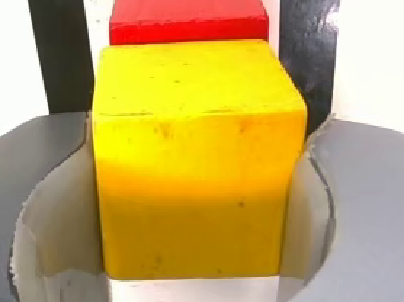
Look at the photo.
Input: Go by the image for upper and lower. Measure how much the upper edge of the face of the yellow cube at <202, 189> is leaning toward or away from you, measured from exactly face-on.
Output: 27 deg toward
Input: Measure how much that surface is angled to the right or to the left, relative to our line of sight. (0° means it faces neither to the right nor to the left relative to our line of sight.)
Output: 4 deg right
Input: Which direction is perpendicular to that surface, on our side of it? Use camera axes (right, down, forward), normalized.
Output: (0.06, 0.39, -0.92)
